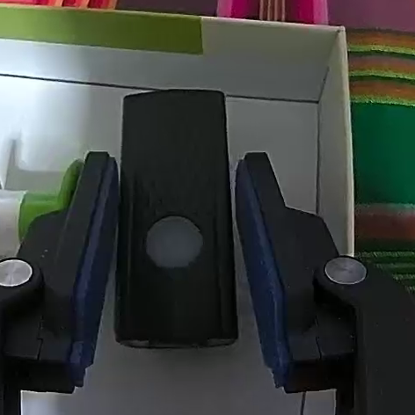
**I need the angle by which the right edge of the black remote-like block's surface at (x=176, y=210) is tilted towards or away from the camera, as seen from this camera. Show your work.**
Normal (right, down, forward): (-0.03, -0.36, -0.93)
Result: Towards the camera by 5°.

